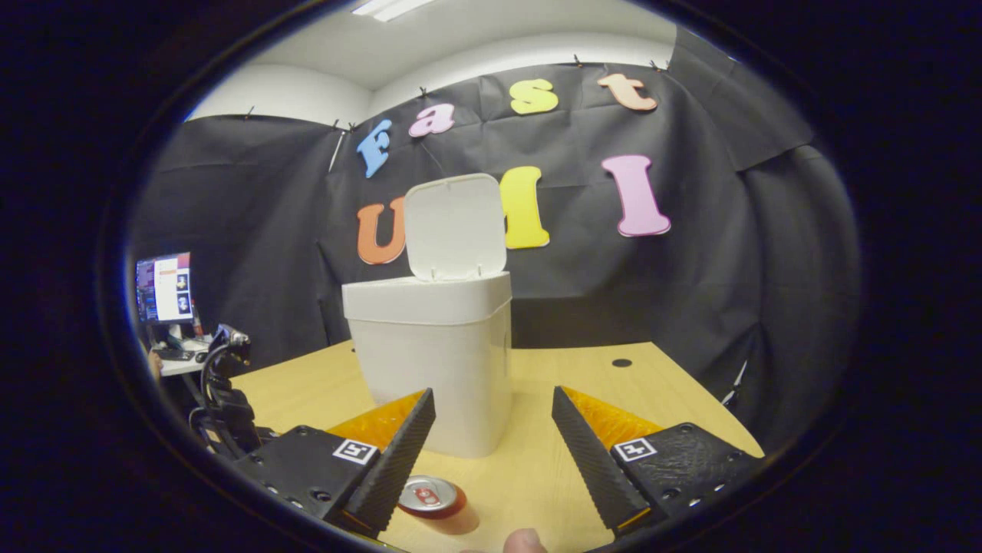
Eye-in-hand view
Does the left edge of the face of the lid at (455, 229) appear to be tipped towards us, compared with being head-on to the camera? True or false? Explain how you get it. Normal (right, down, forward): (-0.28, 0.12, -0.95)
Result: false
